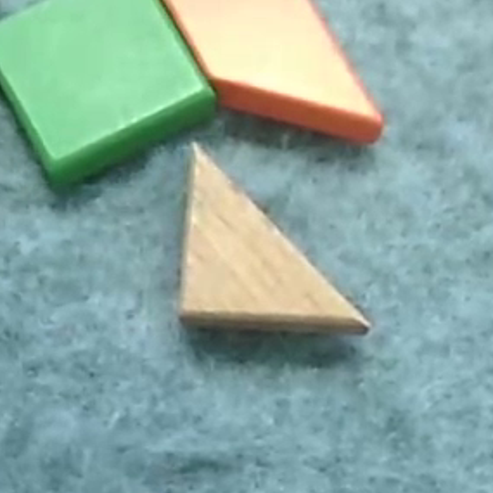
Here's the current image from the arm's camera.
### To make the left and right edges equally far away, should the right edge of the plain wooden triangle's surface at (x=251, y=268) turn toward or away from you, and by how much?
turn it 1° toward me

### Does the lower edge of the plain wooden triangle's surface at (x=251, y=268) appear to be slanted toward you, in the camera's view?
yes

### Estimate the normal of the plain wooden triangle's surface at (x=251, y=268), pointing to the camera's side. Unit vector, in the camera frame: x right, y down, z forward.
x=0.01, y=-0.39, z=-0.92

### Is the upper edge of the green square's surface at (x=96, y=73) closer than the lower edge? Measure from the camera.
no

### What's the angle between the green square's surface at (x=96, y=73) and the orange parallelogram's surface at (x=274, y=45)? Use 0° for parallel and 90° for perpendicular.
2°

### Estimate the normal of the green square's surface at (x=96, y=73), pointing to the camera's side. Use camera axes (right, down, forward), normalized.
x=0.03, y=-0.37, z=-0.93

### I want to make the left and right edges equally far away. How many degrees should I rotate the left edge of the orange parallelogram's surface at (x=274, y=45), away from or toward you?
turn it 4° away from me

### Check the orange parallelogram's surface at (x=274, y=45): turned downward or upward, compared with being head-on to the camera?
up

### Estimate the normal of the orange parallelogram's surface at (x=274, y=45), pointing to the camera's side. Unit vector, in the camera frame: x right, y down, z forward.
x=0.03, y=-0.39, z=-0.92

